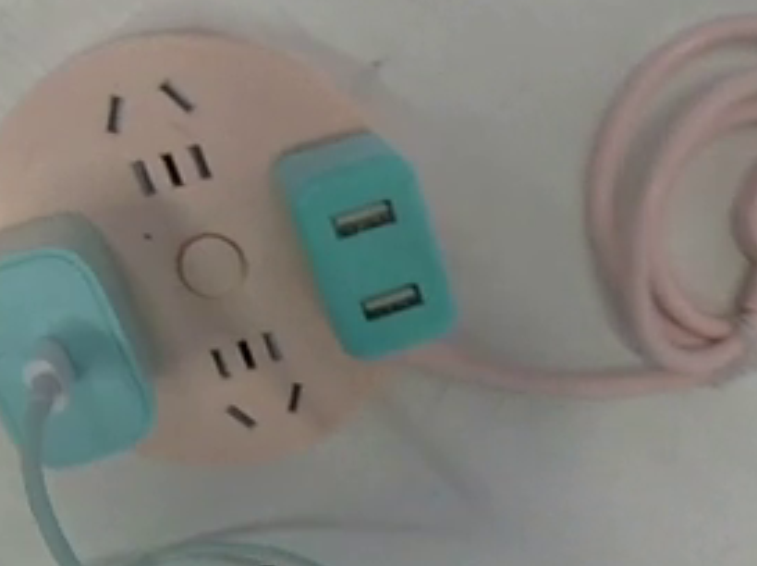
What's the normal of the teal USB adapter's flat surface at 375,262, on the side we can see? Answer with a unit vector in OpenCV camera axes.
(0.15, 0.23, -0.96)
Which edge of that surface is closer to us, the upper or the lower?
Upper.
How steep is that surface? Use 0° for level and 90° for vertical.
3°.
